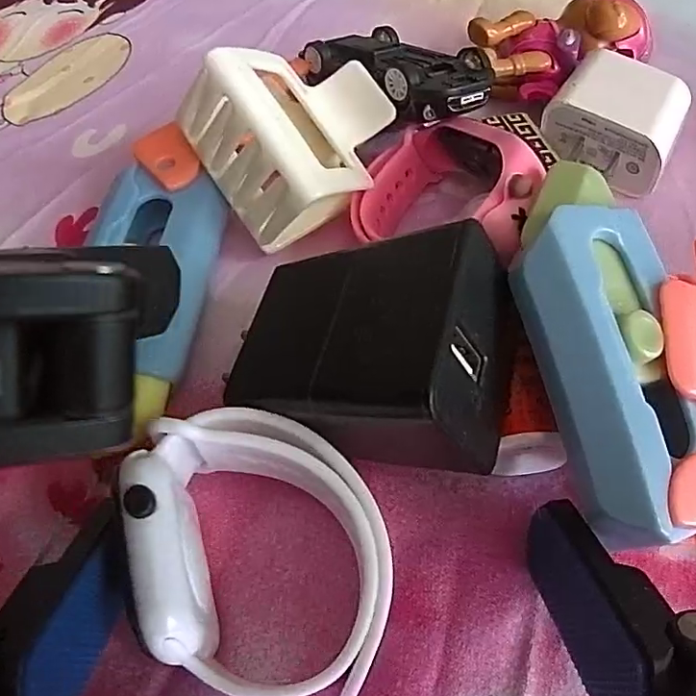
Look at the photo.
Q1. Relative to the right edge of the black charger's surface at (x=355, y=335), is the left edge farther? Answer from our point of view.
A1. Yes

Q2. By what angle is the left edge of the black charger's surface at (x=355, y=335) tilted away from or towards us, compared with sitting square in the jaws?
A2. Away from us by 35°

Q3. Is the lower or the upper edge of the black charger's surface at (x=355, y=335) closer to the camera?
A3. The lower edge

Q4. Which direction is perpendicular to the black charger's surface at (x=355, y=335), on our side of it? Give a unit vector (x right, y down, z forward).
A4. x=-0.55, y=-0.50, z=-0.67

